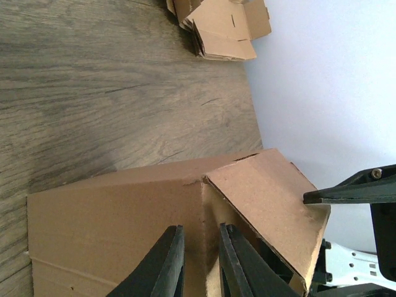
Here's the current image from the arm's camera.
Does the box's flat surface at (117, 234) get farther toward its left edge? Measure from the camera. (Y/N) Y
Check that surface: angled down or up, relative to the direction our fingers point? up
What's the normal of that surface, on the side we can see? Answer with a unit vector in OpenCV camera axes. [-0.60, -0.01, -0.80]
